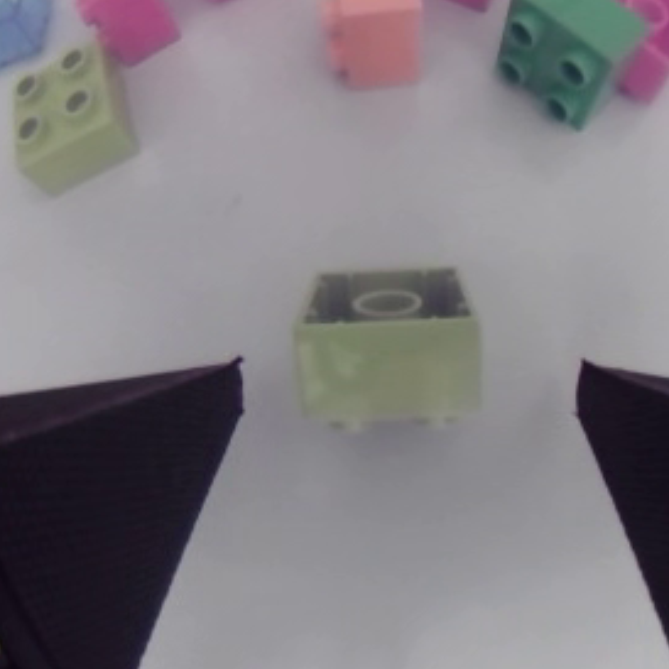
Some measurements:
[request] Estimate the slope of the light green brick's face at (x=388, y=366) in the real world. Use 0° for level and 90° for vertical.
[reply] 28°
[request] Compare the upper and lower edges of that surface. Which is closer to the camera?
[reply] upper
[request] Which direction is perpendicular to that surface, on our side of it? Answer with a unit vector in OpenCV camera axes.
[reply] (-0.10, 0.31, -0.95)
